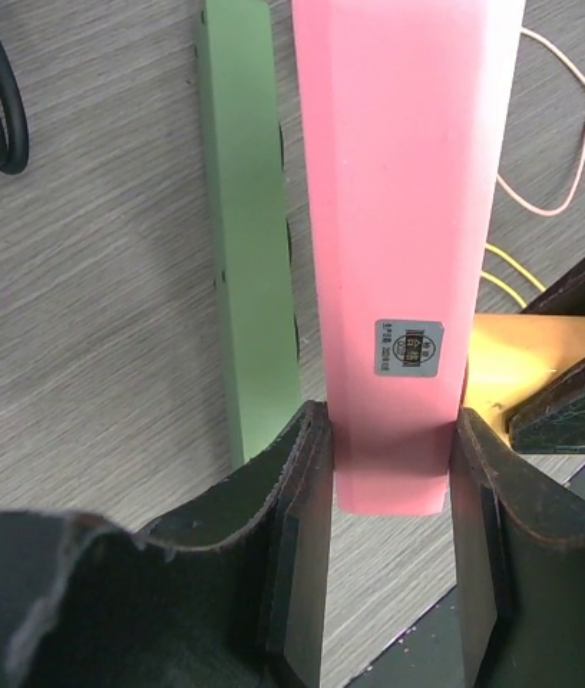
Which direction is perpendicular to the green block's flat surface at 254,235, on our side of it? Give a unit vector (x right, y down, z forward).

[0.24, 0.01, -0.97]

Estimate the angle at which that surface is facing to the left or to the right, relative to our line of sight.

right by 10°

